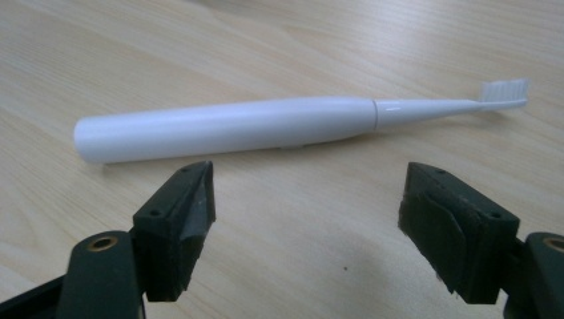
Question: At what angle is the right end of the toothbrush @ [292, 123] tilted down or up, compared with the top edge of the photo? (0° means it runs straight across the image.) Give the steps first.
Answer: Ends: right [527, 100]; left [74, 145]
Result: 6° up.

